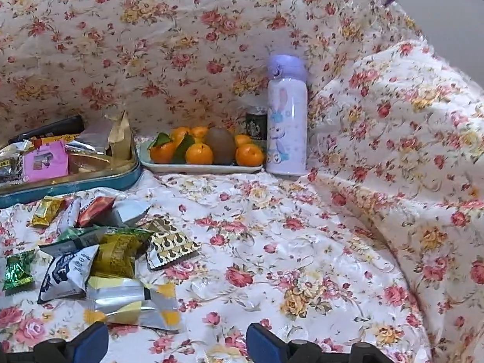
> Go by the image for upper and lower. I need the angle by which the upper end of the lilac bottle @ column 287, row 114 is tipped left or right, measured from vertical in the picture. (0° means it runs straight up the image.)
Left by 1 deg
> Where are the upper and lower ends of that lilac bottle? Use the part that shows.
column 285, row 53 and column 286, row 176
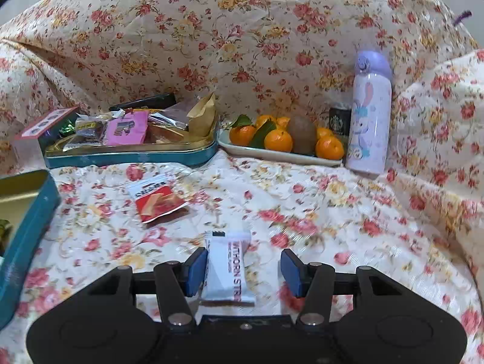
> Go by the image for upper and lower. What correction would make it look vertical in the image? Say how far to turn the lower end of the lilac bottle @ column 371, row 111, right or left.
Turn it right by 4 deg
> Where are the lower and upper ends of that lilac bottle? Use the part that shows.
column 364, row 172 and column 372, row 51
